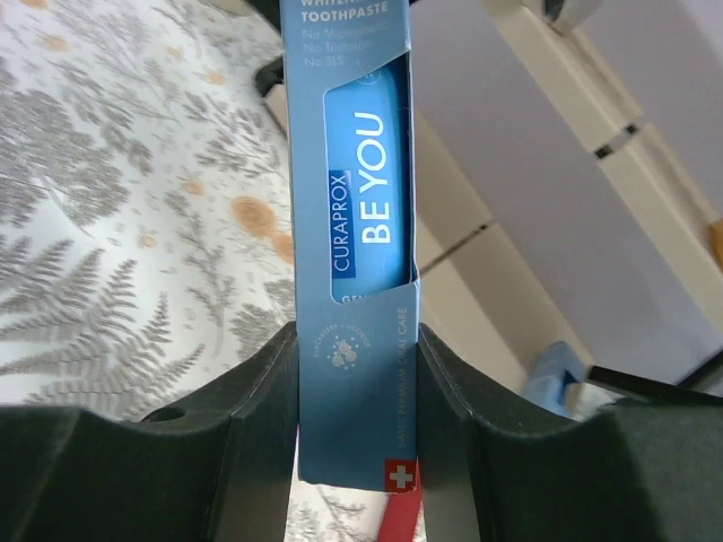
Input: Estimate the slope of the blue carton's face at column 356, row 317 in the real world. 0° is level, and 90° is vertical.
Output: 52 deg
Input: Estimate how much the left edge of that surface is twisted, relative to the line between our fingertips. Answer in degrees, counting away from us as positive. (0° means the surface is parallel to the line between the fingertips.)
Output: 3
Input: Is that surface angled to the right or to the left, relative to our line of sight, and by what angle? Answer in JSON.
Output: {"direction": "left", "degrees": 4}
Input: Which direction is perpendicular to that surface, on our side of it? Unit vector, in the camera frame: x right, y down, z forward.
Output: [-0.06, 0.01, -1.00]
